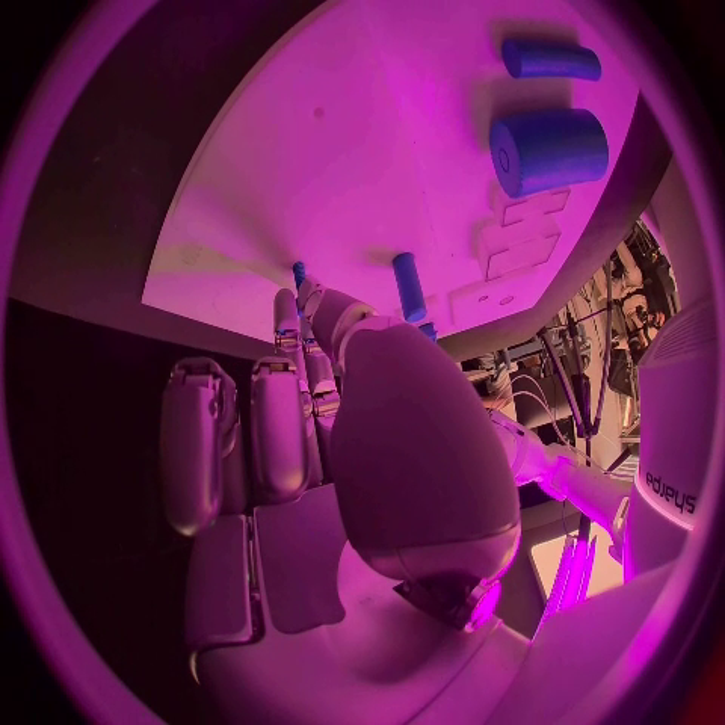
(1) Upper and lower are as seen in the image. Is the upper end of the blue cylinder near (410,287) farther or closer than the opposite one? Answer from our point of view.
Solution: Farther
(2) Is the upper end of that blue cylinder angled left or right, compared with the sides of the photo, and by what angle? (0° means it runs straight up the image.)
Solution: Left by 14°
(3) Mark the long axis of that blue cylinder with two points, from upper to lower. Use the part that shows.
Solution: (401,253) and (417,321)
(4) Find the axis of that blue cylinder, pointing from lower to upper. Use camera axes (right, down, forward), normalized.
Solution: [-0.16, -0.95, 0.26]
